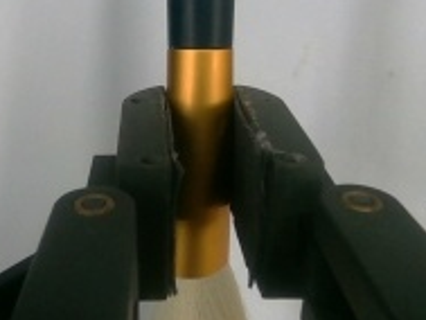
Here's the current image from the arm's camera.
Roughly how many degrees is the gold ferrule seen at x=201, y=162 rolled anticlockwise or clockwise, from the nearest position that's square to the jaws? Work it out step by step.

Ends: upper x=198, y=50; lower x=204, y=276
Axis, lower to upper (right, down, forward): (-0.02, -0.95, -0.32)
Fingers: (-0.10, -0.33, 0.94)
Result: Anticlockwise by 3°.

